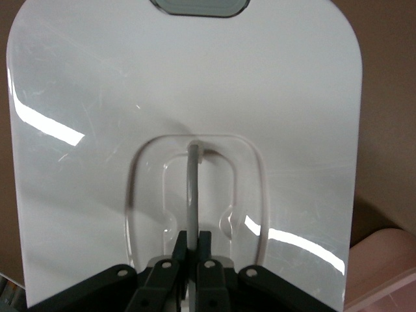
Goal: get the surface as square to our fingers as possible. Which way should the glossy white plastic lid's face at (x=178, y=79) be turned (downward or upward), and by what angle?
Turn it up by 3 degrees.
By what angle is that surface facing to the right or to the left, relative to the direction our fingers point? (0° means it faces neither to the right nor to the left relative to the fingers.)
Right by 4 degrees.
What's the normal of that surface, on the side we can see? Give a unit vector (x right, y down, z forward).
x=0.06, y=0.13, z=-0.99
